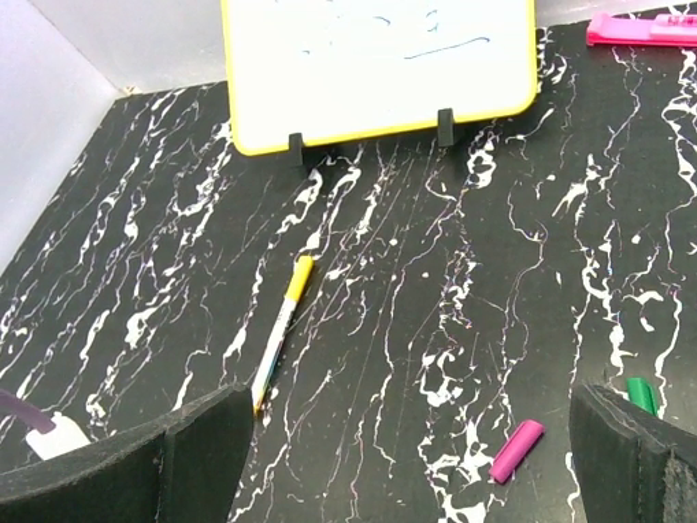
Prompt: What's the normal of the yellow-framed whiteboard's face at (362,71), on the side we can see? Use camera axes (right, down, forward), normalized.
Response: [-0.48, -0.07, -0.88]

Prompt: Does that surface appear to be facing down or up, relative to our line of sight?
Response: Up

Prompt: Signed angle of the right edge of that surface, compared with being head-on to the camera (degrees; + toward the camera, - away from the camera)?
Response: 29

